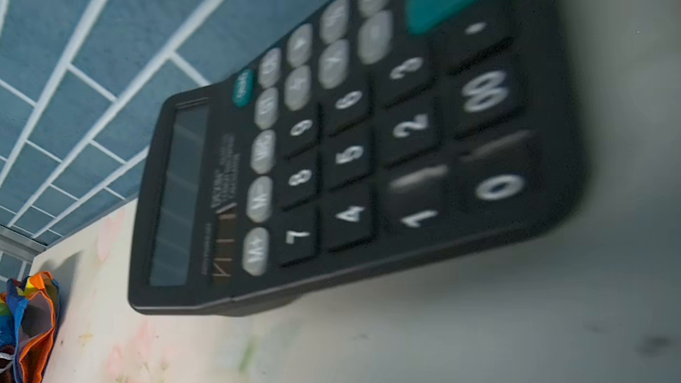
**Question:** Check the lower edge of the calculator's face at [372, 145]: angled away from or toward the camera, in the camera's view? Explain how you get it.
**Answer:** Normal (right, down, forward): x=-0.47, y=-0.48, z=-0.74
Result: toward the camera

